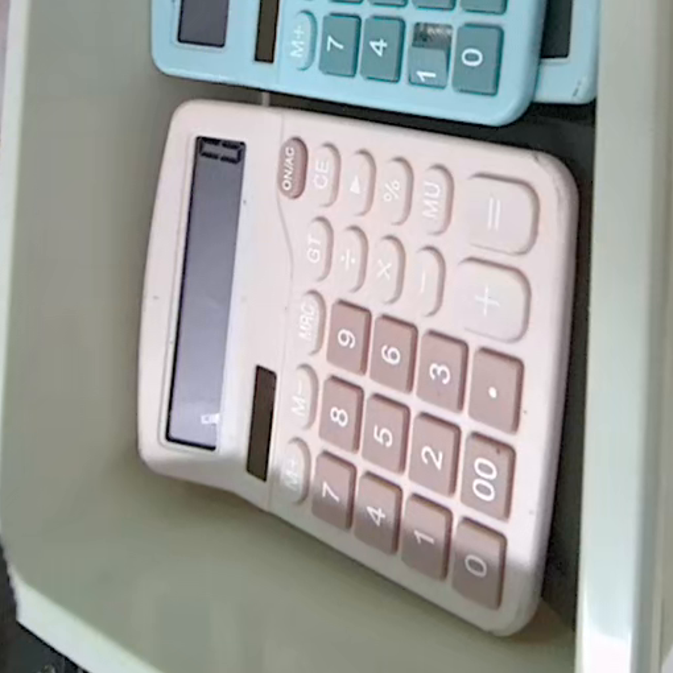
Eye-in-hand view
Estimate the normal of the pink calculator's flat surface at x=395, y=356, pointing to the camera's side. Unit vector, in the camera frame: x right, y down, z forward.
x=-0.65, y=0.14, z=-0.75
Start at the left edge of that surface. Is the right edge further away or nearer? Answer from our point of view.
Nearer.
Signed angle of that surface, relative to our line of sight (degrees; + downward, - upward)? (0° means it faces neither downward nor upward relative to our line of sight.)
12
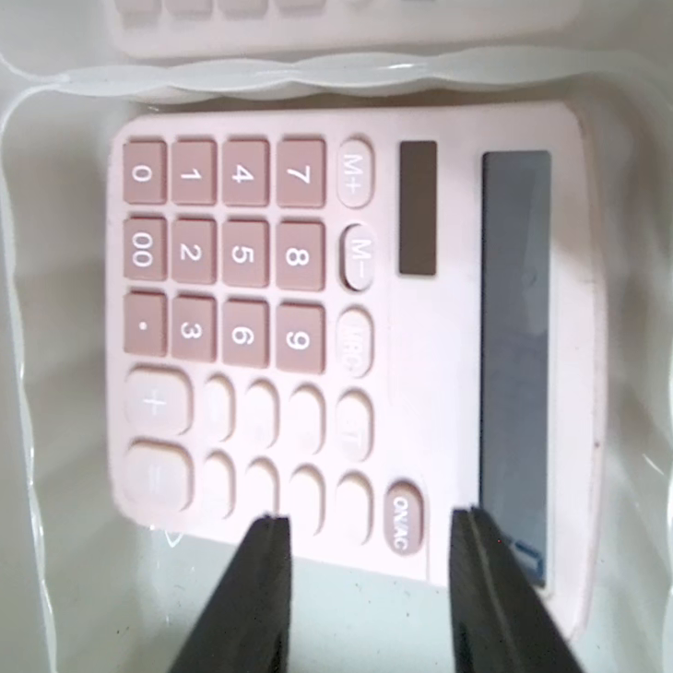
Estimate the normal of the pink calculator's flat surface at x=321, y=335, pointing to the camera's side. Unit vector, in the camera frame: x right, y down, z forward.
x=-0.34, y=0.31, z=-0.89
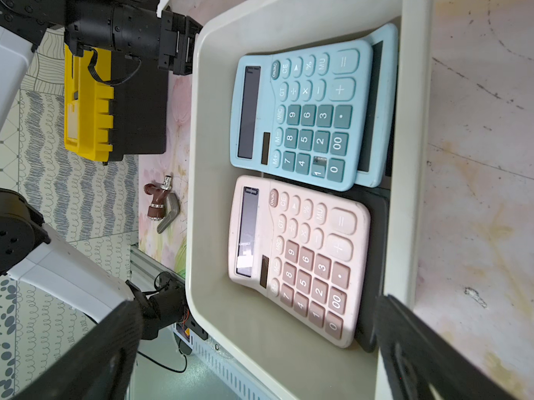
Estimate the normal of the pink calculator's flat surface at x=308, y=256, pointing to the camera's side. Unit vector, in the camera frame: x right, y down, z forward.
x=-0.65, y=0.10, z=-0.75
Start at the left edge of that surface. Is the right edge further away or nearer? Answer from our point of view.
Nearer.
